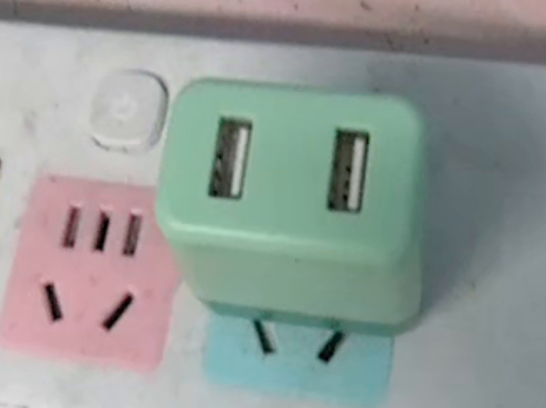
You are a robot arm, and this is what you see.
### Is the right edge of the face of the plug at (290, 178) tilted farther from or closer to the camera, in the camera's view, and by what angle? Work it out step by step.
Normal (right, down, forward): (-0.12, -0.29, -0.95)
Result: 7 deg closer

